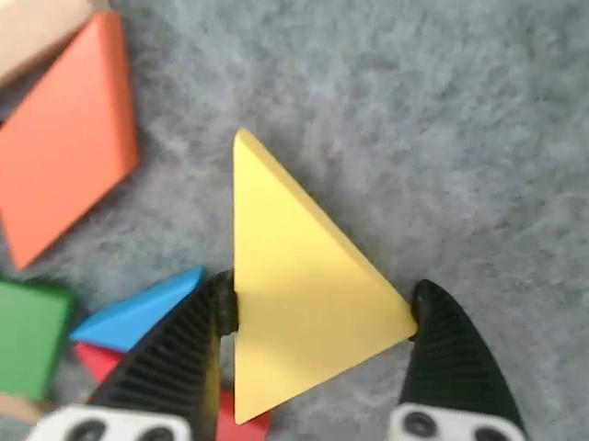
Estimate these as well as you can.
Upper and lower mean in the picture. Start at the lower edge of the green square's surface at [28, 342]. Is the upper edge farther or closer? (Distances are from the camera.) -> Closer
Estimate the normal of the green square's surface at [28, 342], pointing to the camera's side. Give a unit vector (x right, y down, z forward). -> x=0.07, y=0.22, z=-0.97
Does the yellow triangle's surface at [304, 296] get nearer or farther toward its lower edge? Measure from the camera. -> Farther
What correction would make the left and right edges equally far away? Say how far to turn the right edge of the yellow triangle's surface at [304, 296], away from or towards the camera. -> Turn it away from the camera by 7 deg
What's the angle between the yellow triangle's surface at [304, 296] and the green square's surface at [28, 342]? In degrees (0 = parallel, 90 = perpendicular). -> 17 deg
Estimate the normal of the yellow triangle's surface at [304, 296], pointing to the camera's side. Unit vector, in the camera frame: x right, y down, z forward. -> x=-0.13, y=0.43, z=-0.89
